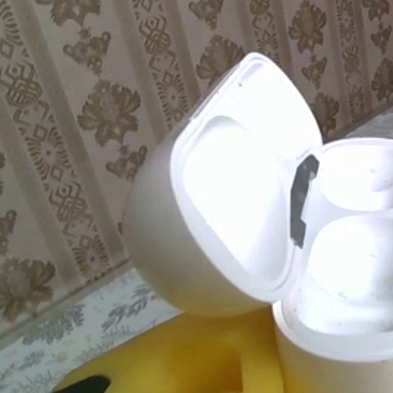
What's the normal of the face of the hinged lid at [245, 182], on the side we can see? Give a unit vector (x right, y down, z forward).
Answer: x=0.73, y=-0.47, z=-0.50
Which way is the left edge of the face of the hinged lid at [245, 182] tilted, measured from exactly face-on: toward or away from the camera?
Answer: toward
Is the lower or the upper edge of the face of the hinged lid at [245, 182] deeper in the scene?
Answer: upper
